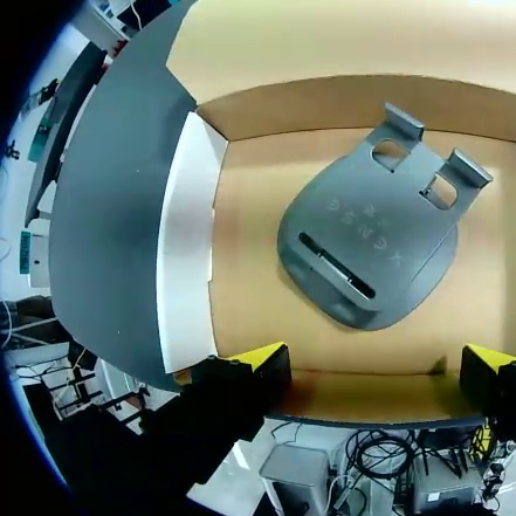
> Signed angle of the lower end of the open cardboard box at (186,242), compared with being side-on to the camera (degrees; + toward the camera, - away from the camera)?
4
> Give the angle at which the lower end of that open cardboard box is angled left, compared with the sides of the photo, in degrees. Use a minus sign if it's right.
3
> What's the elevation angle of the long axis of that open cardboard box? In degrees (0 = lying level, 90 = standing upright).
2°
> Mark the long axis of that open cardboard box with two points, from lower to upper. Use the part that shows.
(195,370) and (209,116)
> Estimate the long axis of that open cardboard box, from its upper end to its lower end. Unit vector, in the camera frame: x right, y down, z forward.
(-0.02, 1.00, -0.01)
